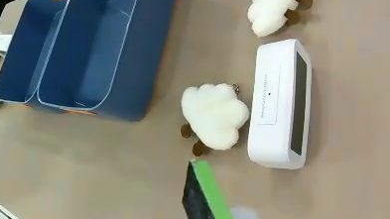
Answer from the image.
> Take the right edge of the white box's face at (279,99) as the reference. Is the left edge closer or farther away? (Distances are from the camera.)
Farther away.
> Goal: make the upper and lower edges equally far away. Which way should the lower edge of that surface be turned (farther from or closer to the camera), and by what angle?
Turn it 19° farther from the camera.
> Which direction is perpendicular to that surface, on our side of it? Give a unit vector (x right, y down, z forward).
x=-0.53, y=-0.30, z=-0.79
